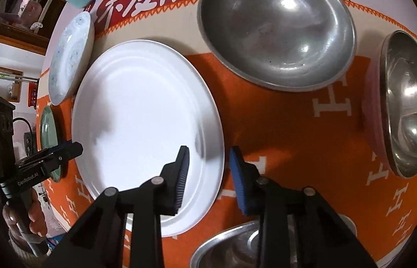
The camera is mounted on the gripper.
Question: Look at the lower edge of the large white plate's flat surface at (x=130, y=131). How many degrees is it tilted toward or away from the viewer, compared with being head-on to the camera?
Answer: Away by 7 deg

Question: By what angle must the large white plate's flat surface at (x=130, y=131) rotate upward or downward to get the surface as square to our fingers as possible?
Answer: Turn it down by 17 deg

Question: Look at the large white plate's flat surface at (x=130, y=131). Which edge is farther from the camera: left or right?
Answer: Left

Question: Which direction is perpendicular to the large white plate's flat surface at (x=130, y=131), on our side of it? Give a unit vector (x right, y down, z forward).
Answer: x=-0.25, y=0.12, z=-0.96

